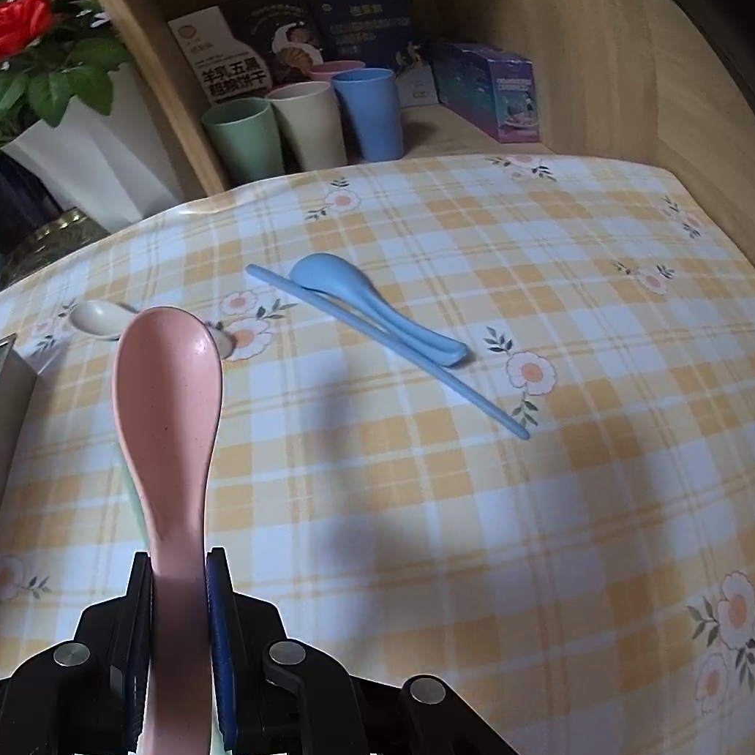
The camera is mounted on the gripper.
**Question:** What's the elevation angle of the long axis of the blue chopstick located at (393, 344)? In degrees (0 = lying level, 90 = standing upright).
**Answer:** 0°.

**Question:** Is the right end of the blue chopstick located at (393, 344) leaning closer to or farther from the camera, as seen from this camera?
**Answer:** Closer.

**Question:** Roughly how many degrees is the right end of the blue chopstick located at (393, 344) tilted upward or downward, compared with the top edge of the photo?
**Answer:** 31° down.

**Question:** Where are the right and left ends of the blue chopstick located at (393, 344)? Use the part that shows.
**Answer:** (528, 438) and (246, 265)

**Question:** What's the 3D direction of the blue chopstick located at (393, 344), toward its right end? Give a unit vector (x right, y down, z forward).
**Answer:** x=0.74, y=0.48, z=-0.47

